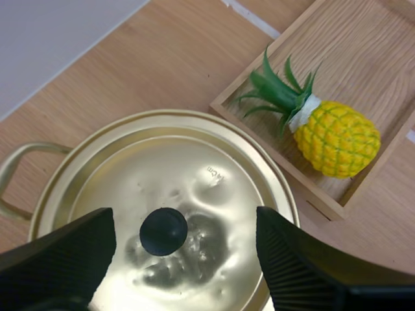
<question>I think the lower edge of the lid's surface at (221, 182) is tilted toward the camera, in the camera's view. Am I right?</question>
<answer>yes</answer>
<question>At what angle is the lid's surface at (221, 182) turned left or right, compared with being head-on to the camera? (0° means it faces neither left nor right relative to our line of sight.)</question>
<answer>6° right</answer>
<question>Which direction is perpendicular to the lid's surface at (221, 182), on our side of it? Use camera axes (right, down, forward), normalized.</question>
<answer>[0.05, -0.30, -0.95]</answer>
